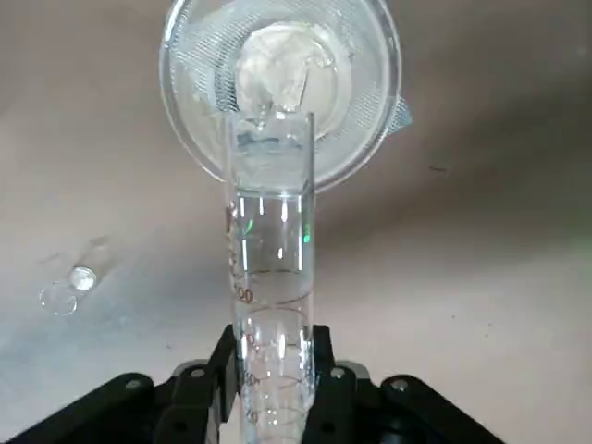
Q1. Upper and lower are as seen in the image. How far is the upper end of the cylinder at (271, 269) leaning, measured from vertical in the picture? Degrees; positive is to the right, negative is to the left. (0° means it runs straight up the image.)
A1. -4

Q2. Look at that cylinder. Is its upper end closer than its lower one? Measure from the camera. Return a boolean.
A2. True

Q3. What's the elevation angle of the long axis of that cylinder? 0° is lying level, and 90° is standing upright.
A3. 9 degrees.

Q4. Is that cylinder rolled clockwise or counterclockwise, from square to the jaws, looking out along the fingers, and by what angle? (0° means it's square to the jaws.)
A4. 3 degrees CCW.

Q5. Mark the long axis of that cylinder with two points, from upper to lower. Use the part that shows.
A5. (259, 110) and (284, 443)

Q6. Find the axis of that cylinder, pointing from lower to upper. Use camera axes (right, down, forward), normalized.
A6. x=-0.06, y=-0.98, z=-0.17

